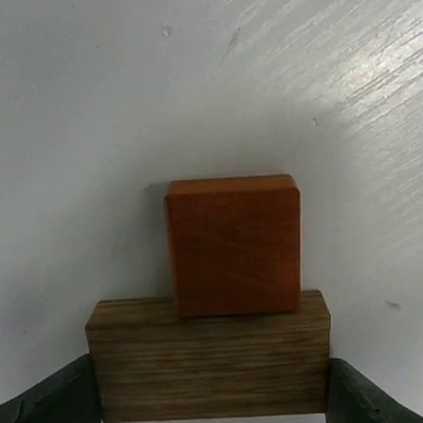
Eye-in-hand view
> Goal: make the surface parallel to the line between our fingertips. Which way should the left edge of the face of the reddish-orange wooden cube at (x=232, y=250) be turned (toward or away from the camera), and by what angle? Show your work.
Normal (right, down, forward): (-0.03, 0.27, -0.96)
Line between the fingertips: (1.00, 0.00, -0.05)
Result: turn it 1 deg away from the camera
